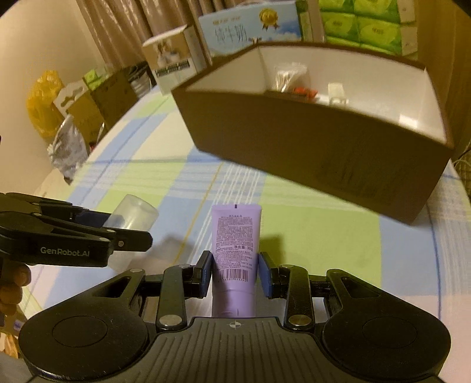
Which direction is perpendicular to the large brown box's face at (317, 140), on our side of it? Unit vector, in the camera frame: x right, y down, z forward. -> [-0.57, 0.71, -0.41]
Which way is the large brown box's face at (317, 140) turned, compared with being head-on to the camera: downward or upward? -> Down.
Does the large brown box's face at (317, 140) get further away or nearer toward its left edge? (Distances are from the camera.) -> Further away.
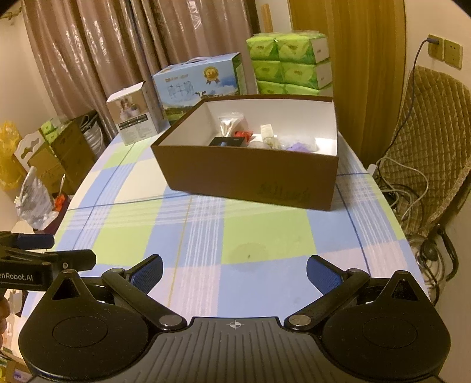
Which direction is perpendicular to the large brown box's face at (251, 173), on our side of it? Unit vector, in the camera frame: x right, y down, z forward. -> [-0.34, 0.69, -0.64]
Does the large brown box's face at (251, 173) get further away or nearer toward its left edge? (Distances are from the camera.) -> Further away.
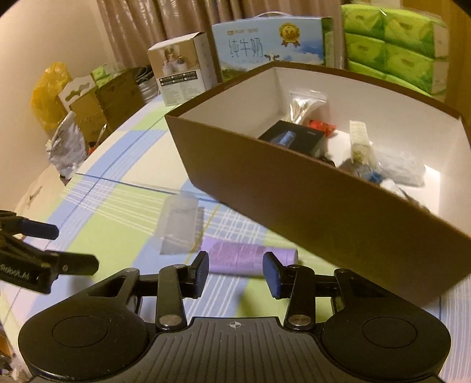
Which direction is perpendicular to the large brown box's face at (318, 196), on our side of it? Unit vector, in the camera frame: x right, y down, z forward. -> [-0.64, 0.62, -0.44]
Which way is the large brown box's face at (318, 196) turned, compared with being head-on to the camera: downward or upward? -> Down.
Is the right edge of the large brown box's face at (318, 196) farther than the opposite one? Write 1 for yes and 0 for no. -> 0
